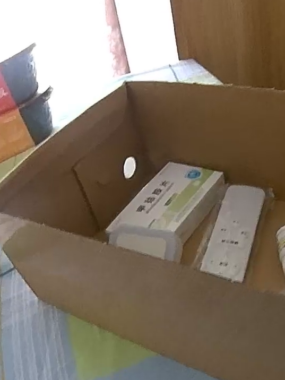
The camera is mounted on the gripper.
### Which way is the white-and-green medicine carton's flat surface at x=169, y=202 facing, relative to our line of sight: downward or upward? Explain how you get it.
Normal (right, down, forward): [-0.25, -0.77, -0.59]
Result: upward

